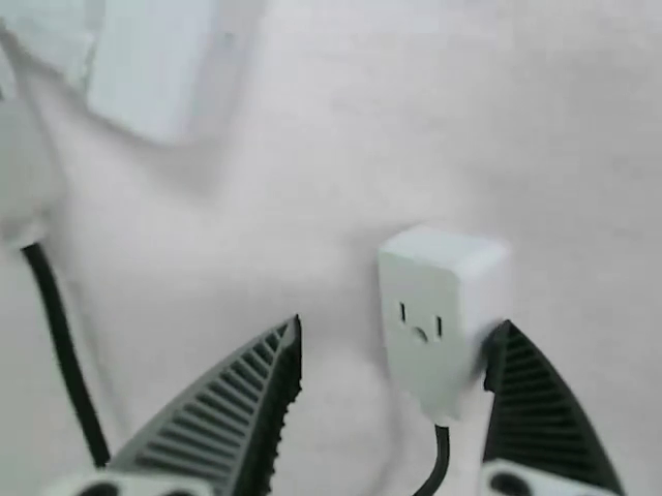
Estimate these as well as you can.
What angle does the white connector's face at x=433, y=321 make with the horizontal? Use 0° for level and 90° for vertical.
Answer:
43 deg
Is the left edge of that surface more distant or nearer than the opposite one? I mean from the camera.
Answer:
more distant
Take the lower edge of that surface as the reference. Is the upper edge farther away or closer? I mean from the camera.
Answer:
closer
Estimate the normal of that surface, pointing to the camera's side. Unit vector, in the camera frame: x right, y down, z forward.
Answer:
x=-0.64, y=0.40, z=-0.66
